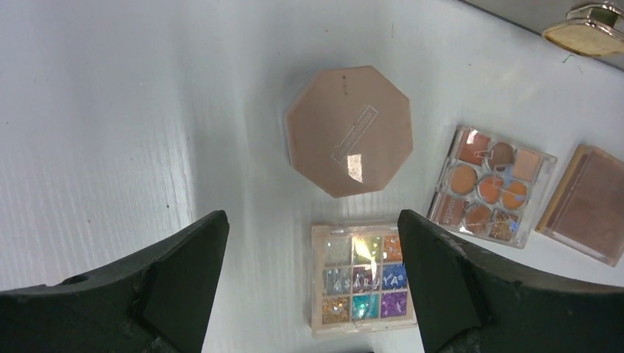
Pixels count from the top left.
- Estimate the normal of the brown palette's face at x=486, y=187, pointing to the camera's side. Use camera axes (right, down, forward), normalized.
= [0.17, 0.13, -0.98]
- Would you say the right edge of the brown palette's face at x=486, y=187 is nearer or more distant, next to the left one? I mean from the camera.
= more distant
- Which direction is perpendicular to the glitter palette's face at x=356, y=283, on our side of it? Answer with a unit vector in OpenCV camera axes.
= [0.14, 0.13, -0.98]
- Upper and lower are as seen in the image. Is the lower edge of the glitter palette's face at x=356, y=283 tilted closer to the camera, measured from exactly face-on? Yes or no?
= no
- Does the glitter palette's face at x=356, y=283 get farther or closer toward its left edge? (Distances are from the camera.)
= closer
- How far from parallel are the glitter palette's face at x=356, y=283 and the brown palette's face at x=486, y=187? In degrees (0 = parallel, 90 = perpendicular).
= 2 degrees
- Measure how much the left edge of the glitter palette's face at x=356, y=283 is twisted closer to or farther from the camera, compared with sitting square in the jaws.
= 9 degrees closer to the camera
